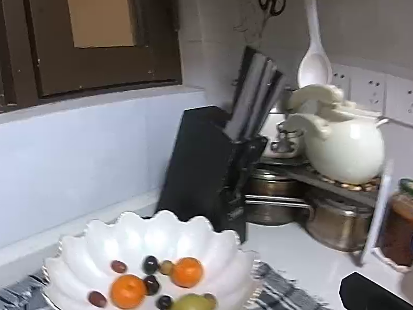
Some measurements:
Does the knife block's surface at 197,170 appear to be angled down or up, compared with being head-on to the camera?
down
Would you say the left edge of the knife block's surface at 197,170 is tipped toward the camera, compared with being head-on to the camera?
no
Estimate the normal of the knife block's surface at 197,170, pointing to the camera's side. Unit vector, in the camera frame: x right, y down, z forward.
x=-0.61, y=0.18, z=-0.77
